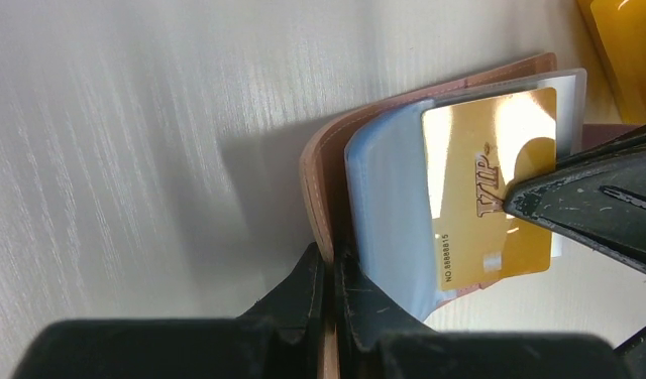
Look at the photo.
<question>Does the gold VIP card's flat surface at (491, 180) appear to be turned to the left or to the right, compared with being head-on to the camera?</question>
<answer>Right.</answer>
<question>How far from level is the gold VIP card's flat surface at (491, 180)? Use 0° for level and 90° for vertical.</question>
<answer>23 degrees.</answer>
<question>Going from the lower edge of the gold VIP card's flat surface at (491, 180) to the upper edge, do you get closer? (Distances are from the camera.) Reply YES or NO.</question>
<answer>YES</answer>
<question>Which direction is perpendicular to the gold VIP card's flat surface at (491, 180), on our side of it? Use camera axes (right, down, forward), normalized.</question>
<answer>[0.11, 0.33, -0.94]</answer>
